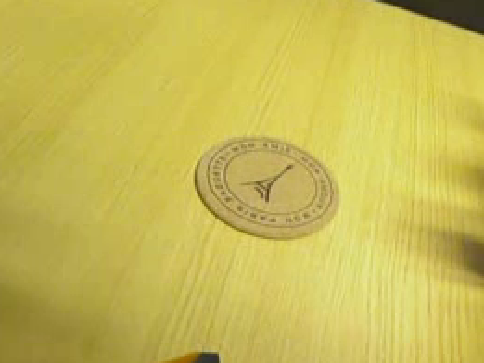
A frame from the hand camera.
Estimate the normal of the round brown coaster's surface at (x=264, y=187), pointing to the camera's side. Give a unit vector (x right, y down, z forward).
[0.19, -0.65, -0.74]
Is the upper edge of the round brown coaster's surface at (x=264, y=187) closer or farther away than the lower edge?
farther away
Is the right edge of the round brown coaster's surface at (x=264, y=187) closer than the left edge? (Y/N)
N
